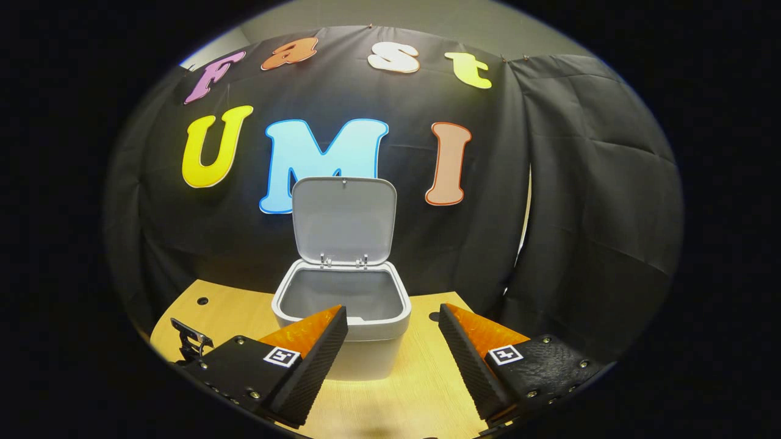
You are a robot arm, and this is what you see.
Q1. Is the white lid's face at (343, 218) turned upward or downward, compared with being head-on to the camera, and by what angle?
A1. Down by 21°

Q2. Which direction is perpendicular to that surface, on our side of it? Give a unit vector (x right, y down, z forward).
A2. (0.17, 0.36, -0.92)

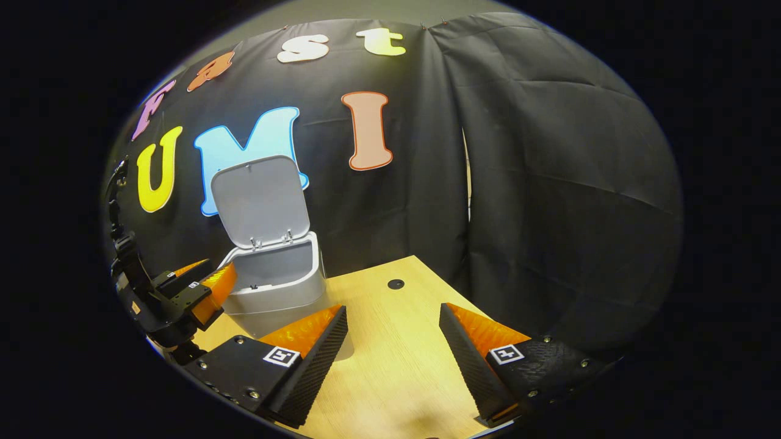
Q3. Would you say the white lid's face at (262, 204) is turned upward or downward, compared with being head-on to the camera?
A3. Down

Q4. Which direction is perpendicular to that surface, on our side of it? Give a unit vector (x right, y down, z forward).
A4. (0.39, 0.39, -0.83)

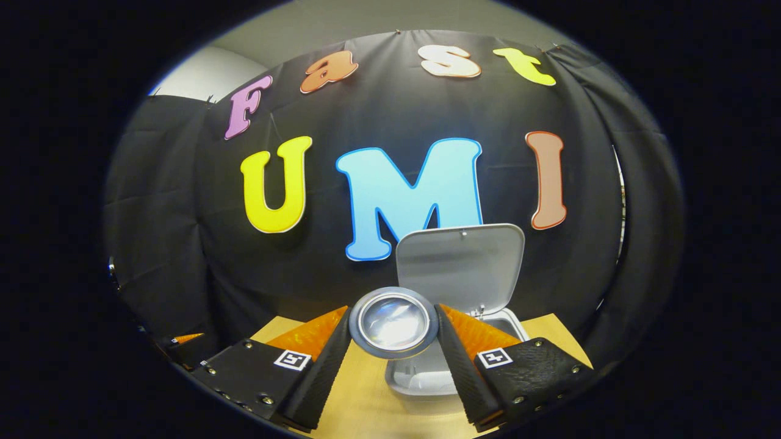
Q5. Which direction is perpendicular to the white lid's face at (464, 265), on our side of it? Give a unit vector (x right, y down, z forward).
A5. (-0.17, 0.30, -0.94)

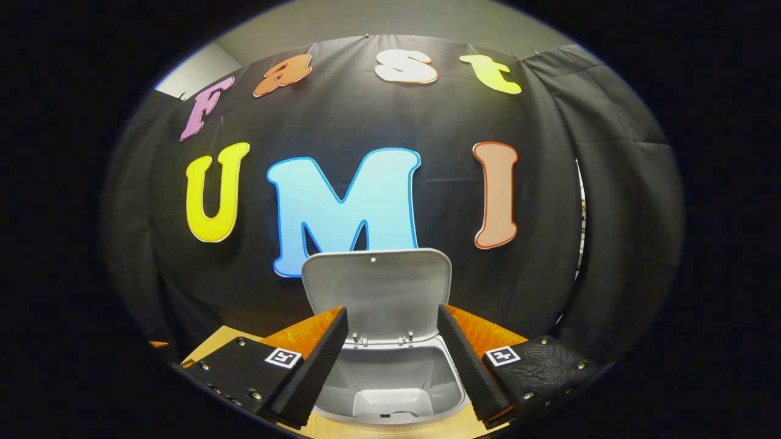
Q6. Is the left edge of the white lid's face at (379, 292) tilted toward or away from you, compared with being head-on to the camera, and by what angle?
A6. 0°

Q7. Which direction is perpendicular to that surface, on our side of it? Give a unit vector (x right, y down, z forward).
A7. (0.04, 0.24, -0.97)

